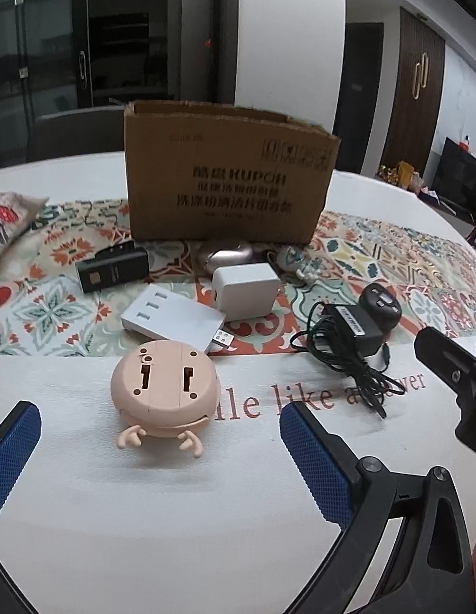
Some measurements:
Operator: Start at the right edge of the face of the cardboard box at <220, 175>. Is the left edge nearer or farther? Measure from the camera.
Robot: Nearer
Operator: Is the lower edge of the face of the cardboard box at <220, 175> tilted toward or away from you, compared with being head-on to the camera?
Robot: Away
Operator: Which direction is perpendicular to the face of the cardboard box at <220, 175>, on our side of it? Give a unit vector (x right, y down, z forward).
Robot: [0.20, 0.73, -0.65]
